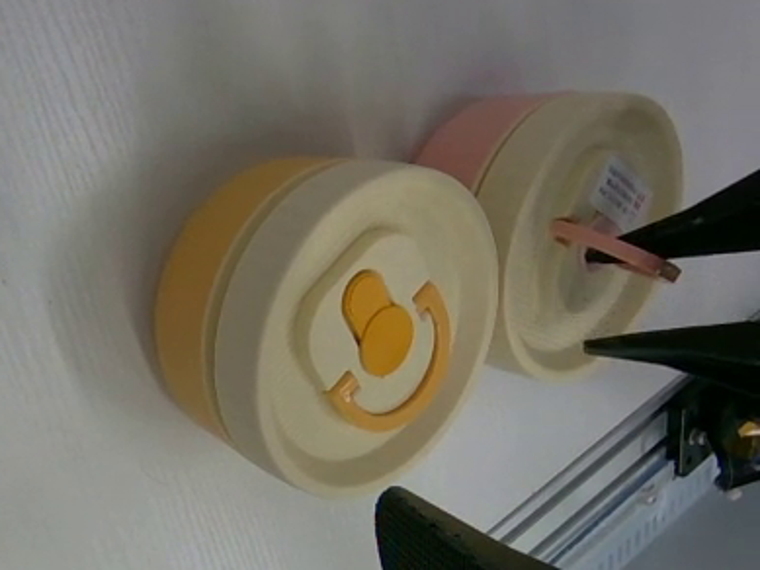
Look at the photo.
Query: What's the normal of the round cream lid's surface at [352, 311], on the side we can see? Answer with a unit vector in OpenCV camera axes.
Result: (0.72, 0.19, -0.67)
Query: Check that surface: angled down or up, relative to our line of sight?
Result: Down
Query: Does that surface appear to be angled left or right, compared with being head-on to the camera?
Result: Right
